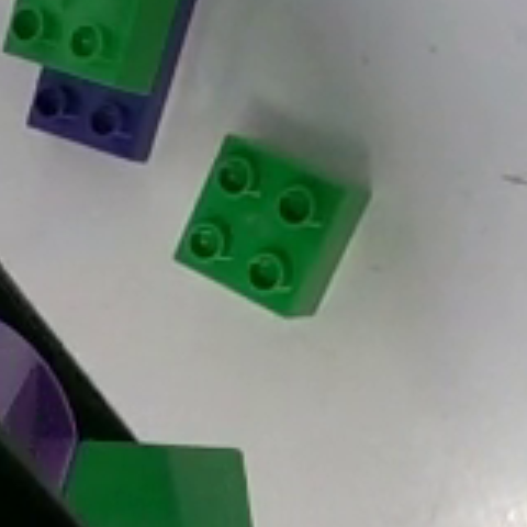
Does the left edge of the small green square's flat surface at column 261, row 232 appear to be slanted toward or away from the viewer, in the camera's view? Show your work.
Normal (right, down, forward): (-0.38, -0.02, -0.92)
Result: Away from the viewer
